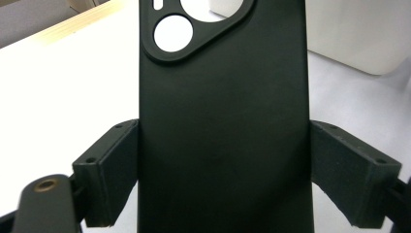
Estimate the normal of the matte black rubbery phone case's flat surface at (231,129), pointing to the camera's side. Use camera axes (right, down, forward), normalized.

x=-0.07, y=-0.01, z=-1.00

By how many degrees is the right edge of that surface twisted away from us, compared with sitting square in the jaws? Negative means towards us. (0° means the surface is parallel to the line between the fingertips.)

-4

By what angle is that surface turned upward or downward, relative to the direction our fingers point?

up by 18 degrees

